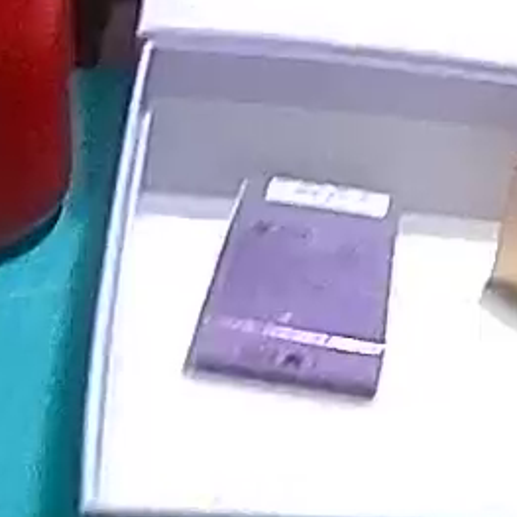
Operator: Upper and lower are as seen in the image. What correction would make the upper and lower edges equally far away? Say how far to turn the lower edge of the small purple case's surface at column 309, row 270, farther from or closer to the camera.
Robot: turn it 58 degrees farther from the camera
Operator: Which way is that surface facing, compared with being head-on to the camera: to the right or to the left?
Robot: to the right
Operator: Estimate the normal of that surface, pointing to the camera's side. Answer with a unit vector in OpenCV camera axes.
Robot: (0.12, -0.85, -0.52)
